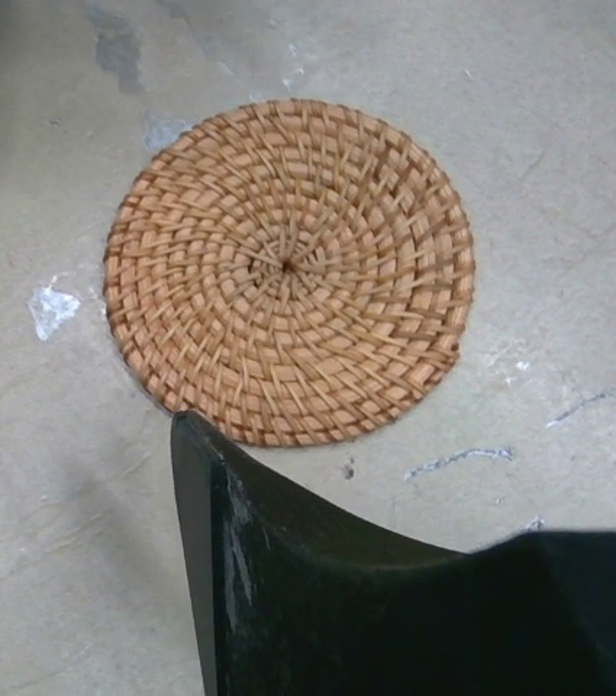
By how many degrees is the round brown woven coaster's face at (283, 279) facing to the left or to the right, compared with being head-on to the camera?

right by 4 degrees

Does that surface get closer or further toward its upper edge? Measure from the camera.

further

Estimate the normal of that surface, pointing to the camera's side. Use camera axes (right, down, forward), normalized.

x=0.11, y=-0.15, z=-0.98

